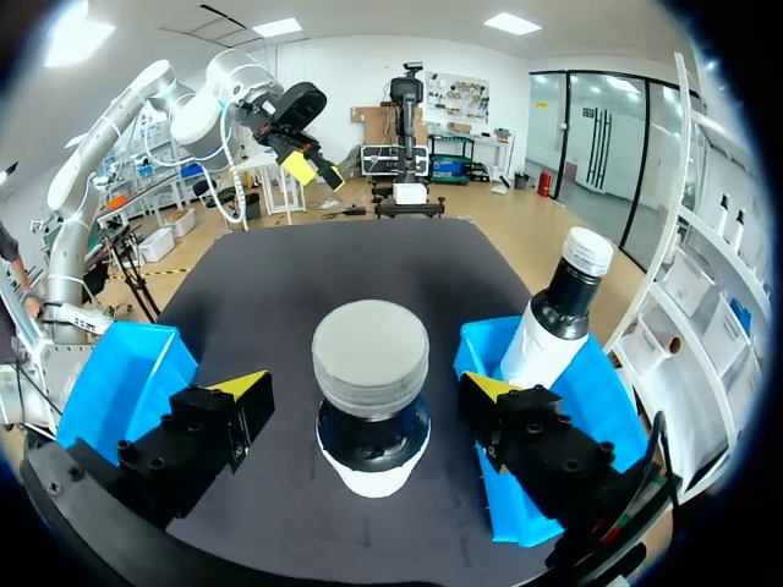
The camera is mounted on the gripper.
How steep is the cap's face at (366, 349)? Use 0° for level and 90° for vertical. 6 deg.
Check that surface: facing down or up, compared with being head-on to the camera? Up.
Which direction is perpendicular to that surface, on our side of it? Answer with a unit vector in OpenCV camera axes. [0.03, -0.70, -0.72]
